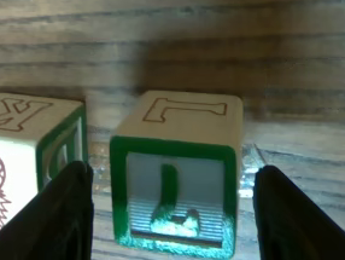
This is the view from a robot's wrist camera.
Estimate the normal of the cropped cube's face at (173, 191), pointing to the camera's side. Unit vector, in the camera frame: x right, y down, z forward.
(-0.16, 0.29, -0.94)
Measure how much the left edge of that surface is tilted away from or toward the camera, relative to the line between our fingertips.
7° away.
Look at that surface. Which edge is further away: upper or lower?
Lower.
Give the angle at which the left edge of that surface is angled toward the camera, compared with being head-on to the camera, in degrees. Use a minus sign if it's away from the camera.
-10
